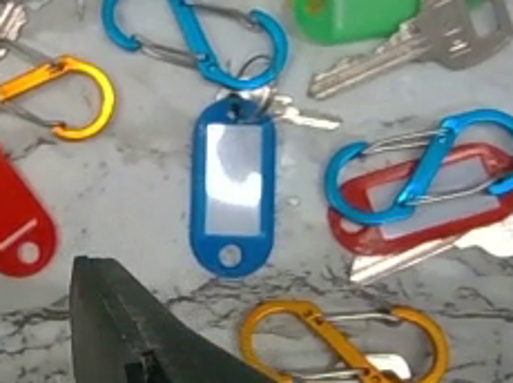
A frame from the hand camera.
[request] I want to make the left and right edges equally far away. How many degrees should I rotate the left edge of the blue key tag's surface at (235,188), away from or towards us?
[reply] turn it 3° away from us
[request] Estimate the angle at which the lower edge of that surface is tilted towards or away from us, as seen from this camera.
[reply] 0°
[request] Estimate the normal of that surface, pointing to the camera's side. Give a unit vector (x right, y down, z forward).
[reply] (0.08, -0.01, -1.00)
